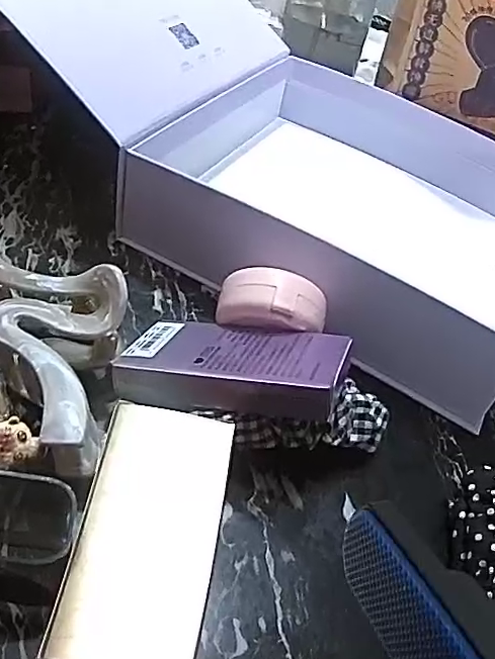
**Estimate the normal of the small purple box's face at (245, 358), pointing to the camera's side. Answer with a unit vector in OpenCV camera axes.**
(-0.04, -0.92, -0.39)

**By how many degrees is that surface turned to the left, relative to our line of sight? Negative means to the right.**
5

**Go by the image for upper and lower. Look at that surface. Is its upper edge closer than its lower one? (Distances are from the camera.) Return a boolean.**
false

